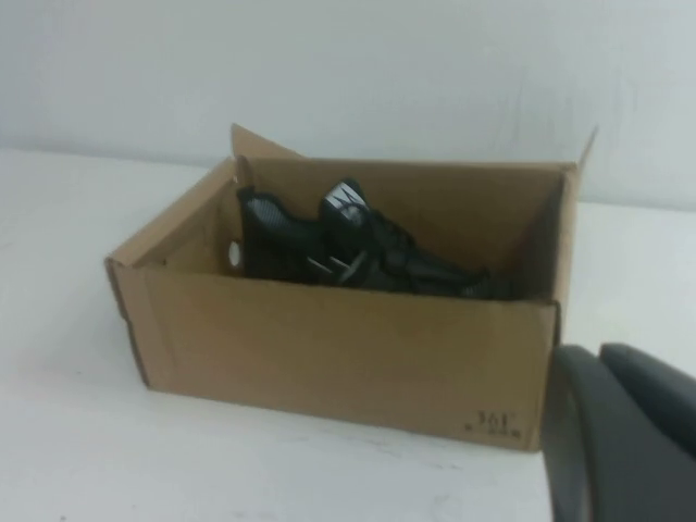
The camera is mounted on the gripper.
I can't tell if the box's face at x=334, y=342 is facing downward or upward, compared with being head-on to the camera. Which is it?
down
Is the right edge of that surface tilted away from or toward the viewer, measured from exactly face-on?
toward
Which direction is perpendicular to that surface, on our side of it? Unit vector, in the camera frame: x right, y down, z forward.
x=-0.30, y=0.54, z=-0.79
